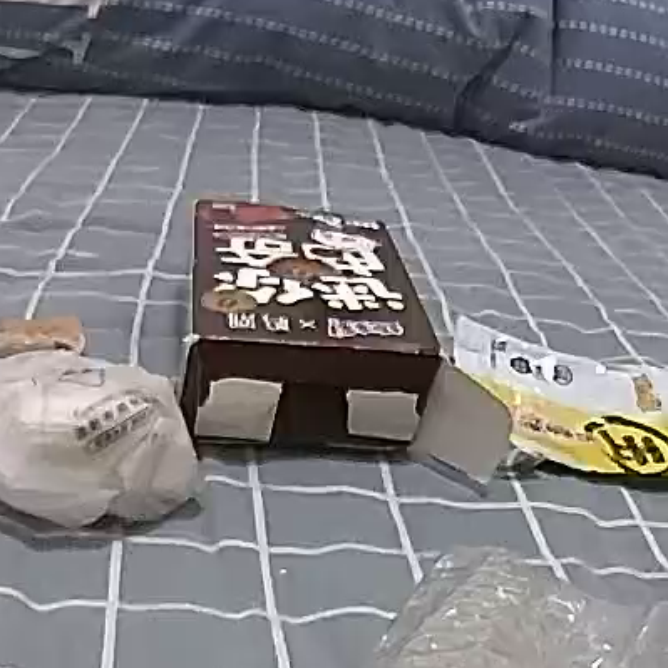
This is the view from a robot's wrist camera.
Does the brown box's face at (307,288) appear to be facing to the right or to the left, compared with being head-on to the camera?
to the right
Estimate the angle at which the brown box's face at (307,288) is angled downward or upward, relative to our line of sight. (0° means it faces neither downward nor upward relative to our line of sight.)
upward by 66°
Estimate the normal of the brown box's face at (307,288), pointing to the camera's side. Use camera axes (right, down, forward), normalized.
x=0.16, y=-0.89, z=-0.43
